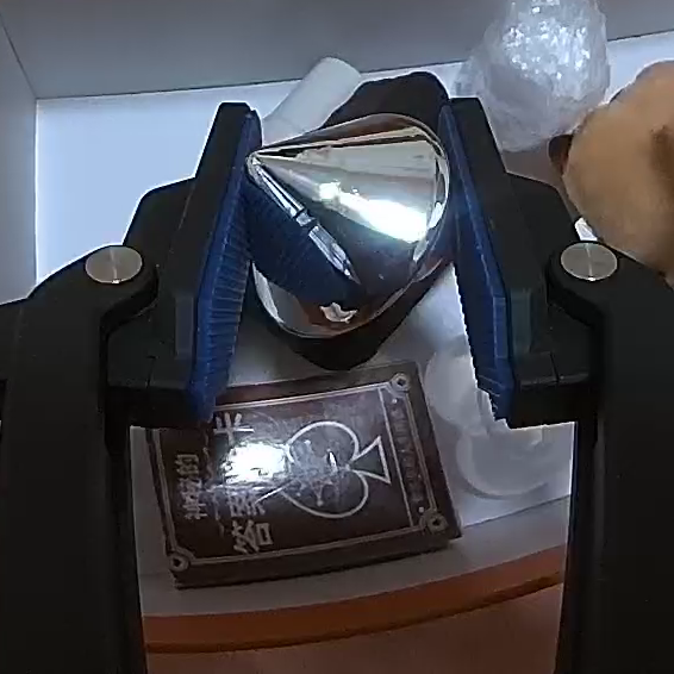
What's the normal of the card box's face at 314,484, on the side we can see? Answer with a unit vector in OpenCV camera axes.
x=0.13, y=-0.07, z=-0.99
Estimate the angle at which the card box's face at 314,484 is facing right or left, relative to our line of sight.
6° right
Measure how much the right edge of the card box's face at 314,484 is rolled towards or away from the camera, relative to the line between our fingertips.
8° away
